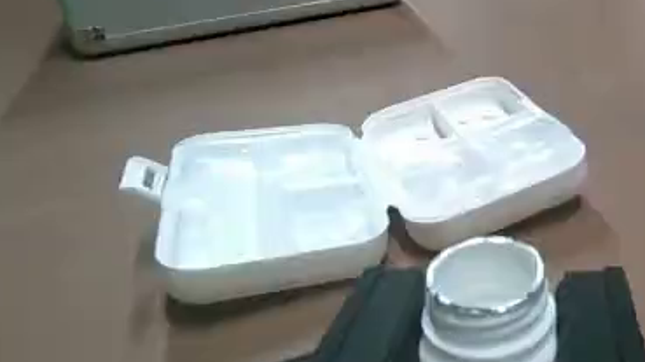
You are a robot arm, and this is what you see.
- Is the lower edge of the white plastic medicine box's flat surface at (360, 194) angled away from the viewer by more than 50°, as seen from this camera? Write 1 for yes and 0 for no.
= 0
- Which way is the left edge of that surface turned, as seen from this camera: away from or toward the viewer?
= Away from the viewer
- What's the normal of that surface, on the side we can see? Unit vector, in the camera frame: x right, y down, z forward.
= x=-0.21, y=-0.87, z=-0.45
